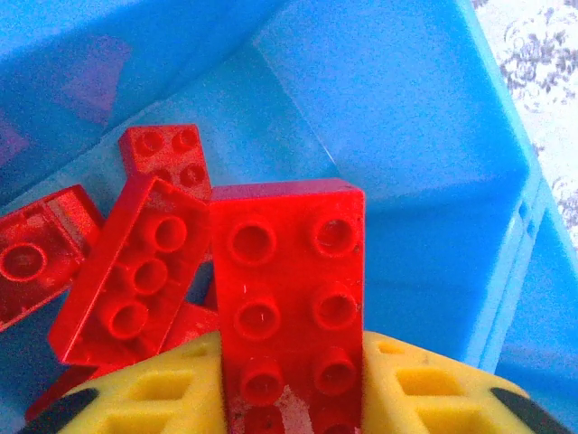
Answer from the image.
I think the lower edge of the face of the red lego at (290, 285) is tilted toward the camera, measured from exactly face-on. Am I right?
No.

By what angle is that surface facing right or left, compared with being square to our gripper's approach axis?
6° right.

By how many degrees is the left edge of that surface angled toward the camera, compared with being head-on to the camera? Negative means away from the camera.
6

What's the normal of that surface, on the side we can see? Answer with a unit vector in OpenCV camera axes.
(0.10, 0.18, -0.98)

